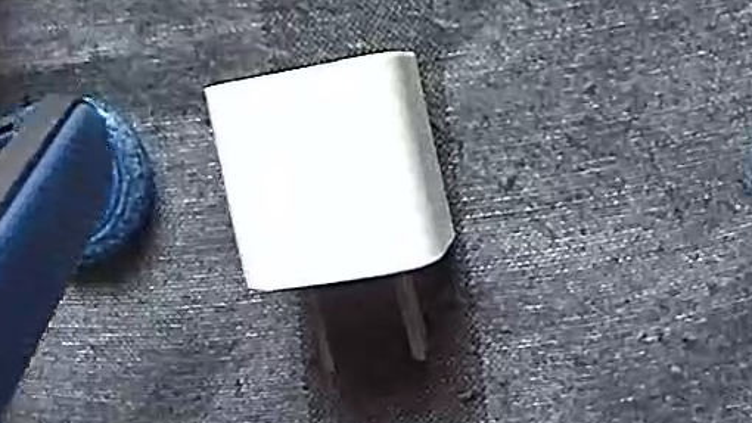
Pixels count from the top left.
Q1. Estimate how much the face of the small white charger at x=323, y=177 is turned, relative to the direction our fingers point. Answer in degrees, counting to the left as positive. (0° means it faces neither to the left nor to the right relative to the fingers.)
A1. 7

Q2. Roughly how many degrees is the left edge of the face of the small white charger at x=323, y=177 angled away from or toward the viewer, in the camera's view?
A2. 13° away

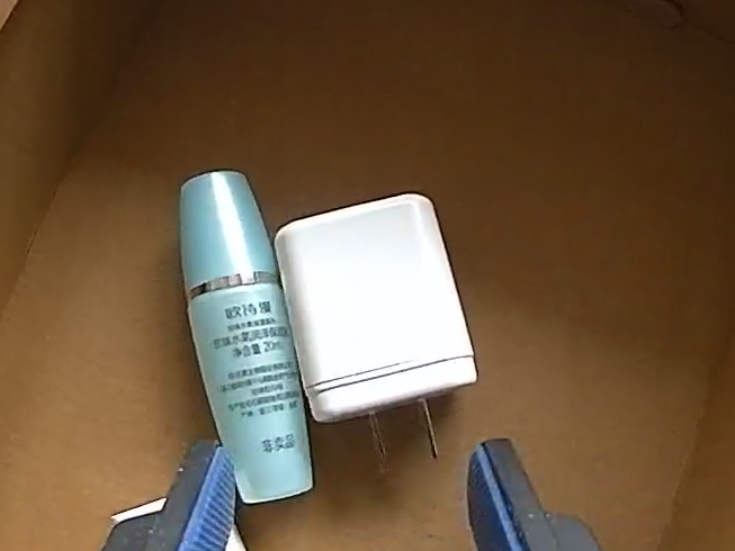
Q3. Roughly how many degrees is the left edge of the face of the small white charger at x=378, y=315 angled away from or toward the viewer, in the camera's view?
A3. 3° toward

